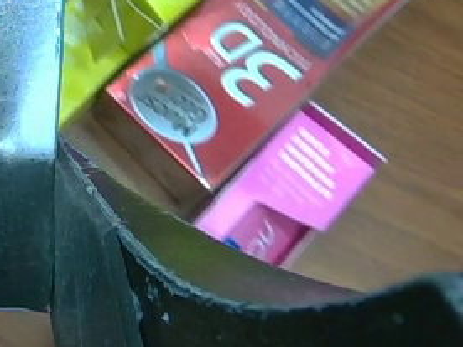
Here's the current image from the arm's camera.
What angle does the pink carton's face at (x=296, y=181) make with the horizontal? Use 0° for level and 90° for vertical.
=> 2 deg
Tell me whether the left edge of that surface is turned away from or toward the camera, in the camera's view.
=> Toward
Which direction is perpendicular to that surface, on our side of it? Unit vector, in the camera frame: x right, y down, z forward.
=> x=0.34, y=-0.12, z=-0.93
